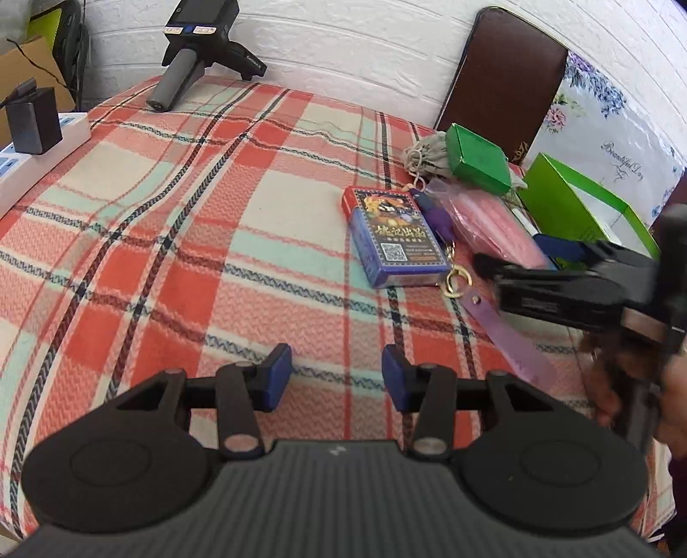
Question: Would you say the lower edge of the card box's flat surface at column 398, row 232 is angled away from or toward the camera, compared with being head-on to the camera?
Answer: toward

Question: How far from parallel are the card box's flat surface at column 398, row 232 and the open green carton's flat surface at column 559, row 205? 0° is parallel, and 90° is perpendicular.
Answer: 86 degrees

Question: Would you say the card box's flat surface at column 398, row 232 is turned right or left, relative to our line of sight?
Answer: right

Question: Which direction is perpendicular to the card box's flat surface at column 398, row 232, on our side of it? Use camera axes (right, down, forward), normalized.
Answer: x=0.26, y=-0.60, z=-0.75

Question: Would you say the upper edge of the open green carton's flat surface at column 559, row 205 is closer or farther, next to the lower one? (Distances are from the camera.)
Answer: farther

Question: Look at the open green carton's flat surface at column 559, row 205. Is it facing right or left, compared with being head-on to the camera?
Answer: left

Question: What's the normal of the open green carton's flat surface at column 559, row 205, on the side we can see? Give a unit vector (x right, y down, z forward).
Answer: x=-0.98, y=-0.08, z=-0.18

